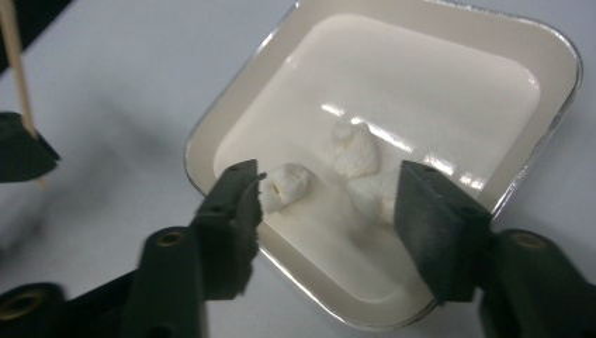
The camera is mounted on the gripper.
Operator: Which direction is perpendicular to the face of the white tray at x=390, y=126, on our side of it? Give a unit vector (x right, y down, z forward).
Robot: x=-0.35, y=-0.37, z=-0.86
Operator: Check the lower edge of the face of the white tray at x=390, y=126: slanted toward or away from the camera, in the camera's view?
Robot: toward
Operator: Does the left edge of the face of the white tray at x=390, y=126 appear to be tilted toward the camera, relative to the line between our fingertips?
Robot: no
